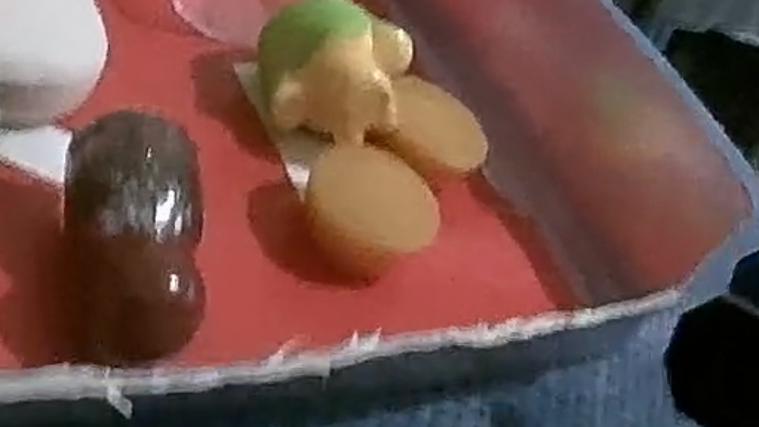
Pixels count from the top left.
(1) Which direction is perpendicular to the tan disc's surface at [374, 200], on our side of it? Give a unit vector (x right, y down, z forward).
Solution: x=0.45, y=-0.61, z=-0.65
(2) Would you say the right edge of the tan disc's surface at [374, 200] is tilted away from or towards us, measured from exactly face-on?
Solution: Away.
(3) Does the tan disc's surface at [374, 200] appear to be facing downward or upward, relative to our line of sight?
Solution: Up.
